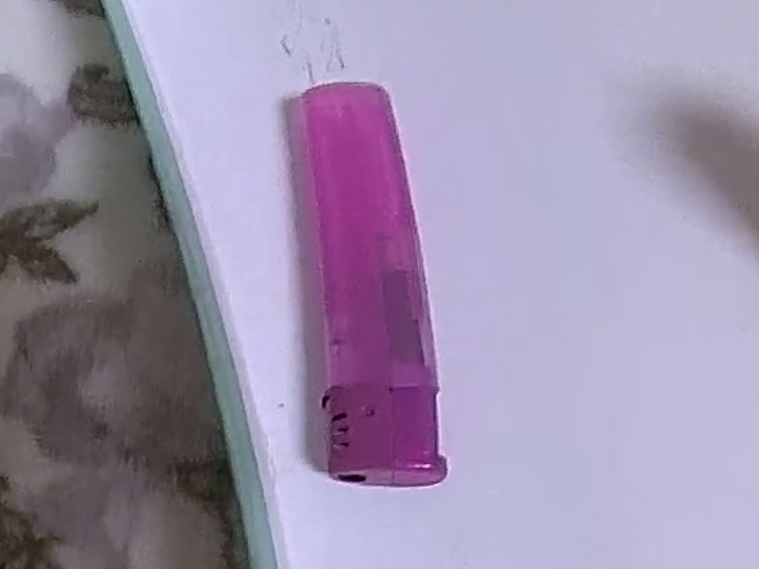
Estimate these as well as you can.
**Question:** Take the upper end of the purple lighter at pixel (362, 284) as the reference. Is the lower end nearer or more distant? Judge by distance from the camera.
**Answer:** nearer

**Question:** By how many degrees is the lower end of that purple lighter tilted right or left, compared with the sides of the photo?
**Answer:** 5 degrees right

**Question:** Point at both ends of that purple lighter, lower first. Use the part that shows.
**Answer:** (372, 487) and (334, 82)

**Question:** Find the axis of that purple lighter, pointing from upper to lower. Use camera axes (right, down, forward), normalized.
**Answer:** (0.07, 0.86, -0.50)

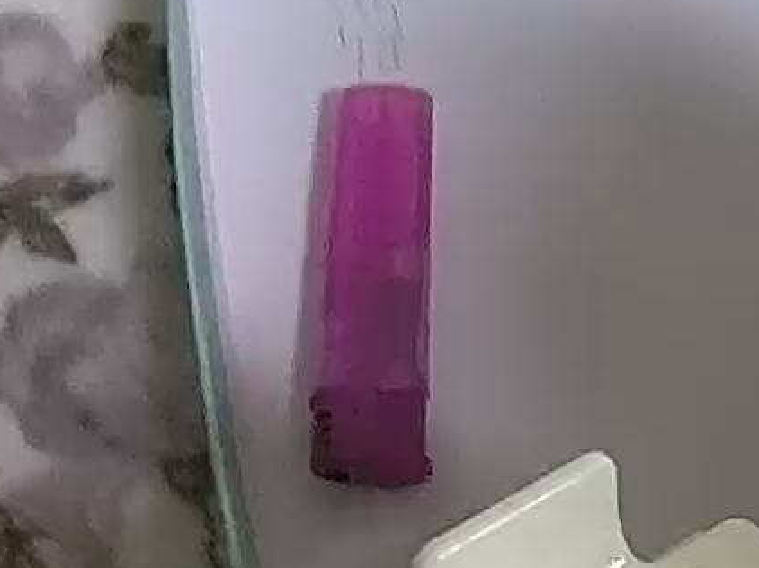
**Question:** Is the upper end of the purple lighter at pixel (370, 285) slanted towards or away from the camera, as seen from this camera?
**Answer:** away from the camera

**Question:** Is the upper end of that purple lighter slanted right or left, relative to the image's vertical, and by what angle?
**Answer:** 3 degrees right

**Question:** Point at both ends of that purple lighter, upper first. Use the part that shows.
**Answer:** (382, 82) and (365, 487)

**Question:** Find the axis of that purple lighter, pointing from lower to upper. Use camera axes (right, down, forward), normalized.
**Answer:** (0.03, -0.86, 0.52)

